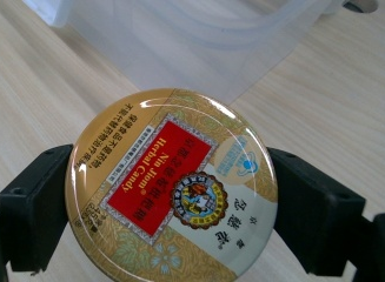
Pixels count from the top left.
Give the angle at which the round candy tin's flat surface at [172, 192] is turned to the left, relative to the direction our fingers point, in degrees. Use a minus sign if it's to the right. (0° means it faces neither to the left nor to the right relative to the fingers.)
3

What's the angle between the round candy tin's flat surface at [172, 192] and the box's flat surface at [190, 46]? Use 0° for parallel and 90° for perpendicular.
7°

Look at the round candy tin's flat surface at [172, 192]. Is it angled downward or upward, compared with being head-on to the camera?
up

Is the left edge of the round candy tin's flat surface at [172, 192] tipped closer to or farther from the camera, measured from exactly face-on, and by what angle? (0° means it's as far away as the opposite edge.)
5° closer

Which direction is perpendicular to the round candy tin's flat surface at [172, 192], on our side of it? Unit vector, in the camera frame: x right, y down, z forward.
[0.15, -0.35, -0.93]

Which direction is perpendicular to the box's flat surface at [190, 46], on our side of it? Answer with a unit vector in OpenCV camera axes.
[0.21, -0.43, -0.88]

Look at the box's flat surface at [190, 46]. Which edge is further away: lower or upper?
upper

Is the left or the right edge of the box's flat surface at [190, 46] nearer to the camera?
left

